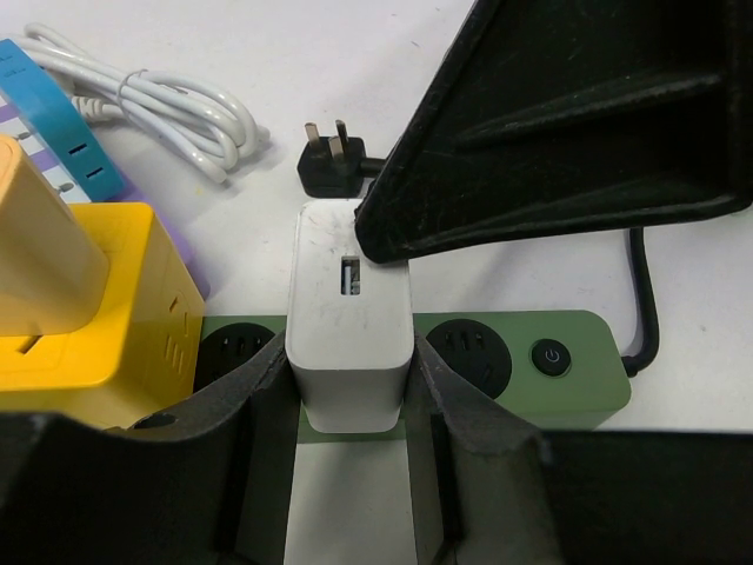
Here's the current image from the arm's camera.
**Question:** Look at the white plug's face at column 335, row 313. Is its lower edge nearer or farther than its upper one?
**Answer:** Nearer.

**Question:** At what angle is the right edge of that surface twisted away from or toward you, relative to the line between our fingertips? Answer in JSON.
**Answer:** {"direction": "away", "degrees": 2}

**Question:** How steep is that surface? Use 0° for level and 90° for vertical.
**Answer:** 1 deg.

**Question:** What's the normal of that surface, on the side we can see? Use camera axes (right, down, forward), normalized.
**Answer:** (0.04, -0.56, -0.83)

